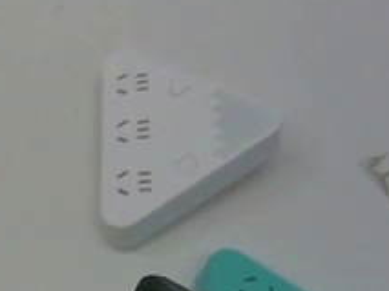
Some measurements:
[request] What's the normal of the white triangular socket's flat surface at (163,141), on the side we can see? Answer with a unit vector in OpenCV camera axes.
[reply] [-0.03, -0.56, -0.83]
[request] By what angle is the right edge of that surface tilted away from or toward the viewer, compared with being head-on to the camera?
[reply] Toward the viewer by 4 deg
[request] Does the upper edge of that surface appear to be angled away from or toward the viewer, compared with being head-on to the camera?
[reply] Away from the viewer
